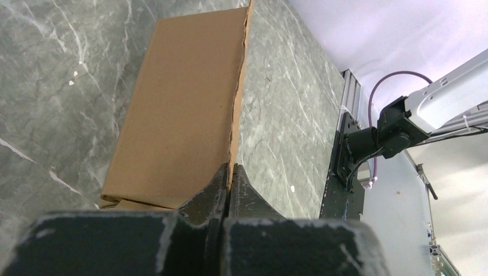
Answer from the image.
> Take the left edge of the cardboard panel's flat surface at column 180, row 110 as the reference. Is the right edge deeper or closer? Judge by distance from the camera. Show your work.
Normal (right, down, forward): x=-0.22, y=-0.43, z=-0.88
Result: closer
